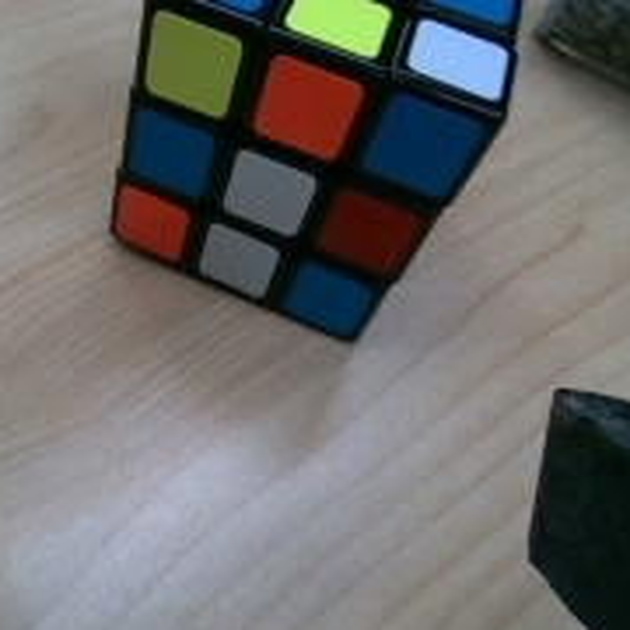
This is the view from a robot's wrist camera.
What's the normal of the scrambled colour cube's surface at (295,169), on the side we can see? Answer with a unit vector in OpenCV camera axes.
(-0.25, 0.69, -0.68)
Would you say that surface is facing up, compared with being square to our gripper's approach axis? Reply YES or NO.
NO
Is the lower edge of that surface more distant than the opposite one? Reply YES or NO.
YES
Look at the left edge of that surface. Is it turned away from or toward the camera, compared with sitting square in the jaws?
Away.
